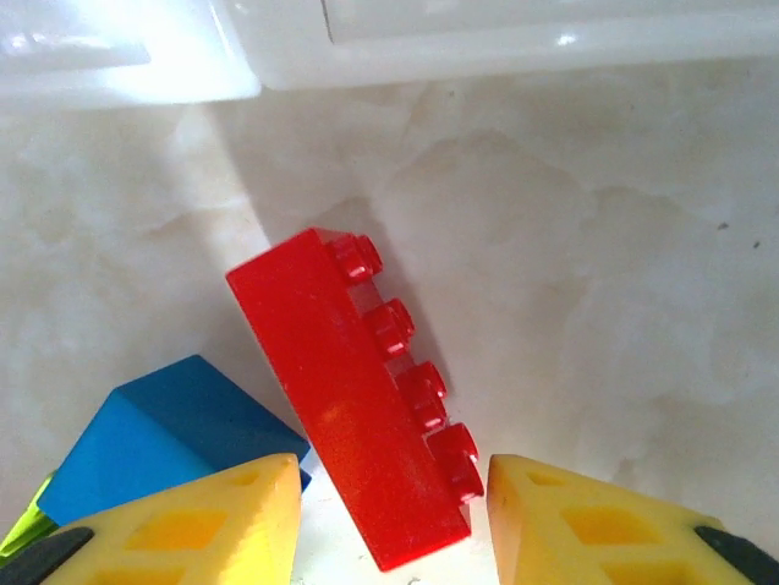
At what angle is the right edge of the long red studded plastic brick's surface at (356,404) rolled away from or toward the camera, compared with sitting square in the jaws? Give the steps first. Normal (right, down, forward): x=-0.02, y=0.04, z=-1.00
Line between the fingertips: x=1.00, y=0.00, z=0.00
Result: Toward the camera by 1°.
